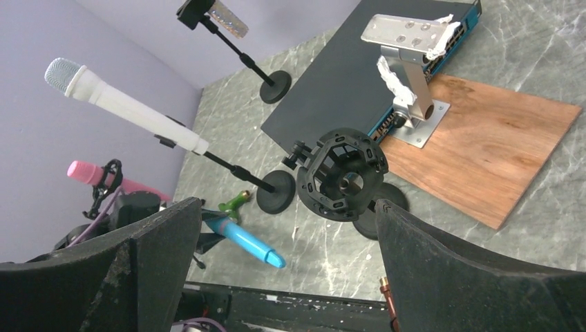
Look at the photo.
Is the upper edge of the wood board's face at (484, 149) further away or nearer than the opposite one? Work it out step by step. Normal (right, down, forward): (-0.57, -0.38, -0.73)
Result: Further away
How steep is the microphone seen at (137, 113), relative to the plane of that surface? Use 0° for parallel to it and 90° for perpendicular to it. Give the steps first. Ends: right (207, 148); left (48, 67)
Axis, left to right (right, down, forward): (0.72, 0.42, 0.55)
Other normal: (-0.57, -0.38, -0.73)
Result: 76 deg
